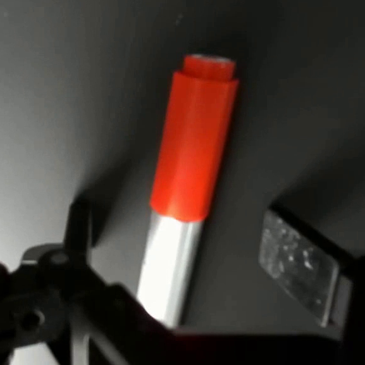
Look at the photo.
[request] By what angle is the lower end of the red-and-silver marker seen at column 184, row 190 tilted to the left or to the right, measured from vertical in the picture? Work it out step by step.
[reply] Ends: lower column 155, row 323; upper column 213, row 56
Result: Left by 12 degrees.
